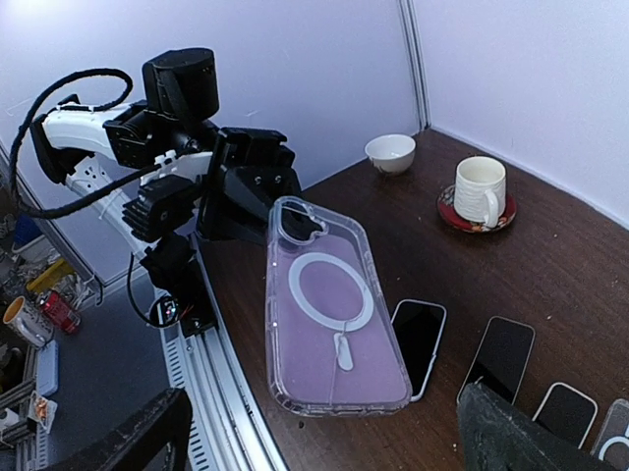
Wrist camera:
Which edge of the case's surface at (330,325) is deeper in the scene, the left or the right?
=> Right.
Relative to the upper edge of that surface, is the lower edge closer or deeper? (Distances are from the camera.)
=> Closer.
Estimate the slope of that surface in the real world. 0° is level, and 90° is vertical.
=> 39°.
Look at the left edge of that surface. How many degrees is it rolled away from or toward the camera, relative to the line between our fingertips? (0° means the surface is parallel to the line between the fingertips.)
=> 26° toward.
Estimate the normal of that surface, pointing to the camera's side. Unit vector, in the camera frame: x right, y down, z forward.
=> x=0.41, y=-0.71, z=-0.56
